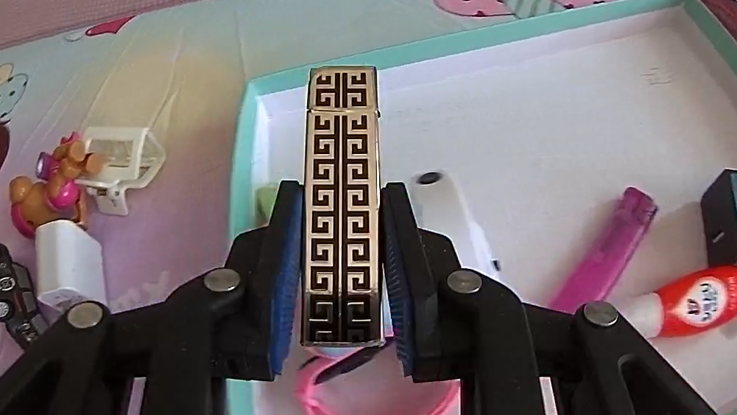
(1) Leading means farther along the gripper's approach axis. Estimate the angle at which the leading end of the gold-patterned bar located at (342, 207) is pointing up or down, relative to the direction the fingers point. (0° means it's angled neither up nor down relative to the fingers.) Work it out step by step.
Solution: Ends: upper (339, 66); lower (344, 346)
Axis, lower to upper (right, down, forward): x=-0.04, y=-0.95, z=0.31
Fingers: x=-0.07, y=-0.52, z=0.85
Result: up by 41 deg
